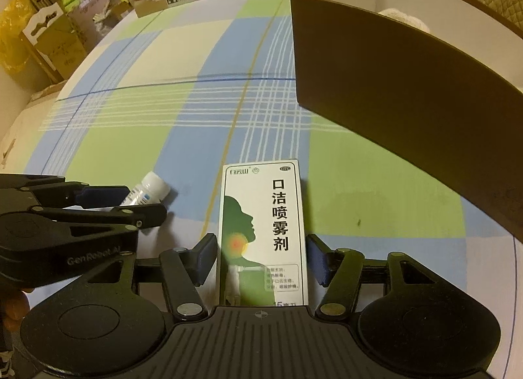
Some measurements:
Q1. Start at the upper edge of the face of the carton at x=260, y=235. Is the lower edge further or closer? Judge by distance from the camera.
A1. closer

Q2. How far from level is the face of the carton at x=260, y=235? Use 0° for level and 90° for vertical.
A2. 3°

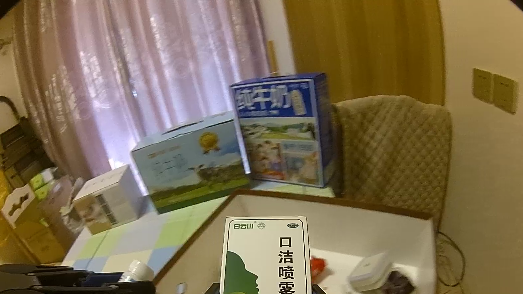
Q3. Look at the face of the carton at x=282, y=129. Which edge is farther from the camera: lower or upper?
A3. lower

